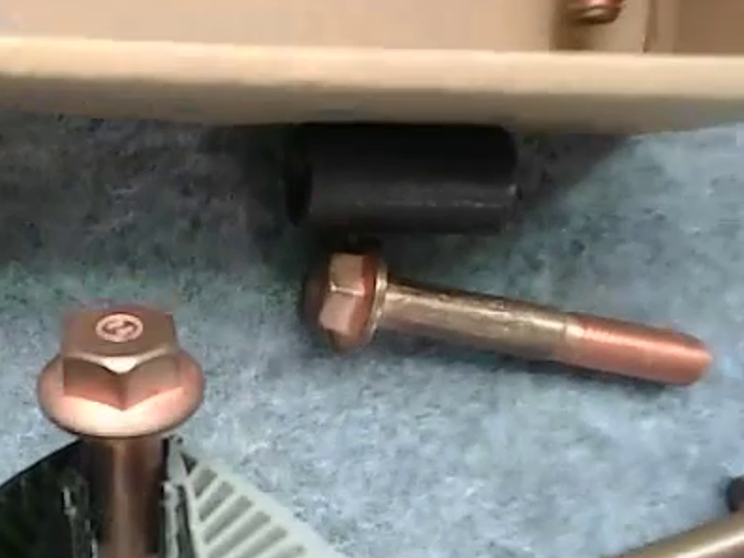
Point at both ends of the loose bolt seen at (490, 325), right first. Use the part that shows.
(709, 365) and (304, 291)
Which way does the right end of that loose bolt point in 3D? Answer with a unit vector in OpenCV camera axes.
[0.90, 0.19, 0.38]
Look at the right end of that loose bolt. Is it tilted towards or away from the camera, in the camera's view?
away from the camera
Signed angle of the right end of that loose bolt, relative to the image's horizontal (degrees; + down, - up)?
10
